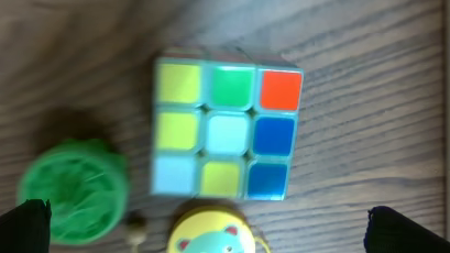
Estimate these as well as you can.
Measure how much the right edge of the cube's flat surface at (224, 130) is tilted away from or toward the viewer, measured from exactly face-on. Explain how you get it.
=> Normal (right, down, forward): [0.09, 0.32, -0.94]
Result: Away from the viewer by 5°
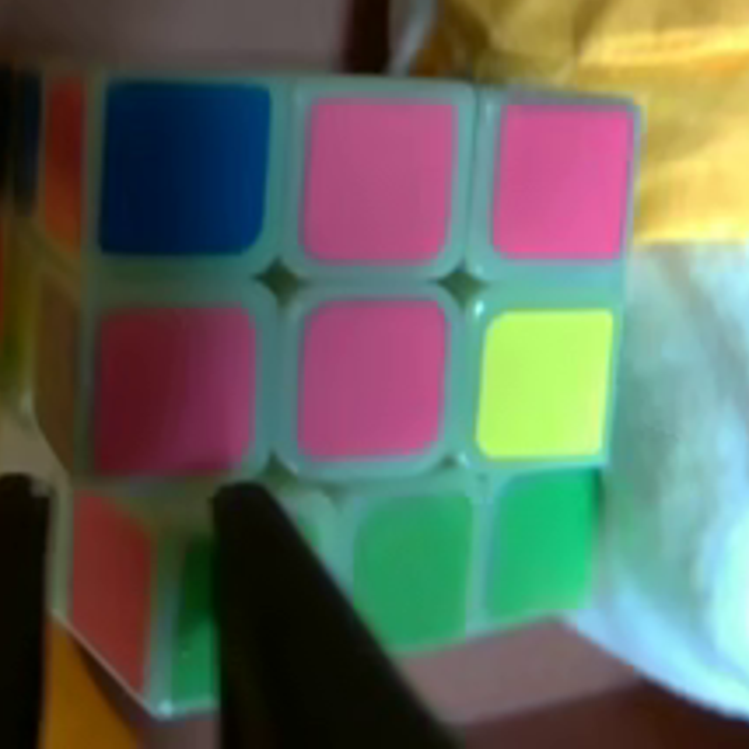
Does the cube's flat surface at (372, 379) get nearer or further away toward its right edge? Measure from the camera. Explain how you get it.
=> Normal (right, down, forward): [0.47, 0.26, -0.84]
Result: Further away
